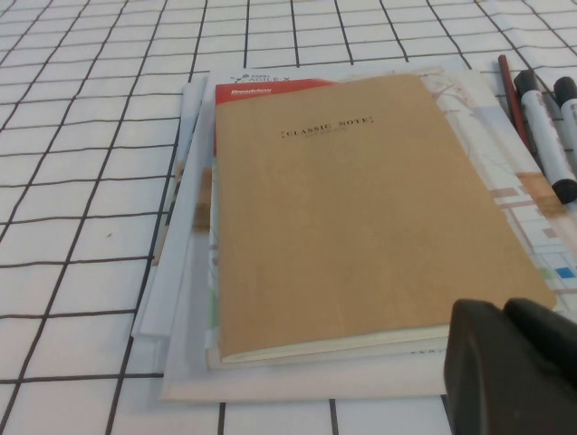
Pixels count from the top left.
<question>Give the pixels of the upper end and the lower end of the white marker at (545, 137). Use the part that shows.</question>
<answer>(520, 72) and (570, 202)</answer>
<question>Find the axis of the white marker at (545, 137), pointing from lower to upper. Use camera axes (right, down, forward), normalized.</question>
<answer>[0.12, -0.66, 0.74]</answer>
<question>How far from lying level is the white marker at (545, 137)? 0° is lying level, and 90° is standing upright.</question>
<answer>0°</answer>
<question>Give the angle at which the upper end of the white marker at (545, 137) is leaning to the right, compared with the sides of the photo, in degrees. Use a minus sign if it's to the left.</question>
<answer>-21</answer>
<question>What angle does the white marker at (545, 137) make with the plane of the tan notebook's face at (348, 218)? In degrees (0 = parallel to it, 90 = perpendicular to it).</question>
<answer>0°</answer>
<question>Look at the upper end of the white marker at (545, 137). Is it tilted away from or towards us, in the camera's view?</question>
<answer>Away from us</answer>
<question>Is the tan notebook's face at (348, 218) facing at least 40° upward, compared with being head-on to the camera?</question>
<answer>Yep</answer>
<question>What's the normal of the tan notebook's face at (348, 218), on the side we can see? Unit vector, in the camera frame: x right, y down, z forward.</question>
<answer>[-0.07, -0.75, -0.65]</answer>
